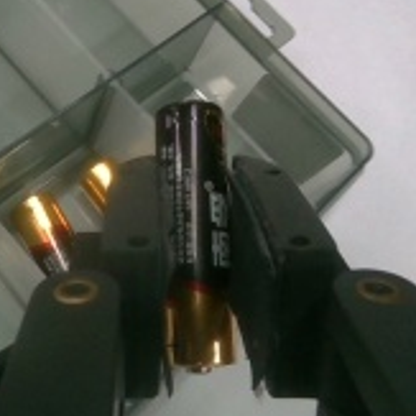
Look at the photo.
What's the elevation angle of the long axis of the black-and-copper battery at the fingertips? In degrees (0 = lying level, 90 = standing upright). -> 13 deg
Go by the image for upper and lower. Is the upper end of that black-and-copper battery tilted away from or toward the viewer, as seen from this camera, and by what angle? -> away by 3 deg
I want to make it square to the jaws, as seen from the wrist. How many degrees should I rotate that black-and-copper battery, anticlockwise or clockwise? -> turn it clockwise by 1 deg
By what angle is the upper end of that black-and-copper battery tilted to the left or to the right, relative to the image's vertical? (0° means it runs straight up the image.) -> left by 2 deg
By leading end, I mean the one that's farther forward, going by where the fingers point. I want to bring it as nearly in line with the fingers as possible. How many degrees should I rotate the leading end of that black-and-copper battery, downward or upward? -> turn it down by 63 deg
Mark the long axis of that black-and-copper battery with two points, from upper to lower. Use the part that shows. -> (x=191, y=102) and (x=202, y=371)
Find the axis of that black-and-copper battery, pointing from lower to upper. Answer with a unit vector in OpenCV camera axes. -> (-0.04, -1.00, 0.09)
